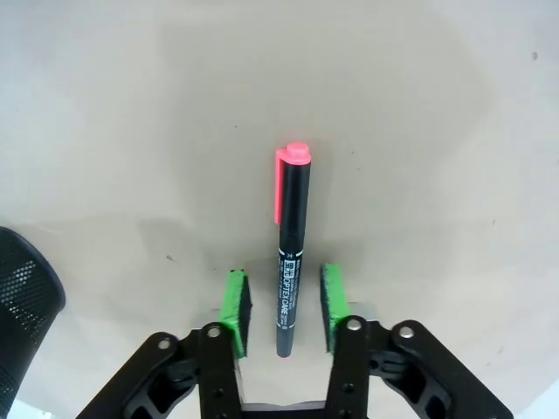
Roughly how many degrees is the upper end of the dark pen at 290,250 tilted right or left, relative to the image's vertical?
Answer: Right by 3 degrees.
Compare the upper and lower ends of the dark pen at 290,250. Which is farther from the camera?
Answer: The lower end.
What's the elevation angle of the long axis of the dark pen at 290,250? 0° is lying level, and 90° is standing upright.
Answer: 1 degree.
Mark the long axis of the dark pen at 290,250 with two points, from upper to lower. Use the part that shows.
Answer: 294,142 and 284,357
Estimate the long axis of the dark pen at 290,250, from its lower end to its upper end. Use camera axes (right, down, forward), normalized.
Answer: [0.02, -0.86, -0.51]
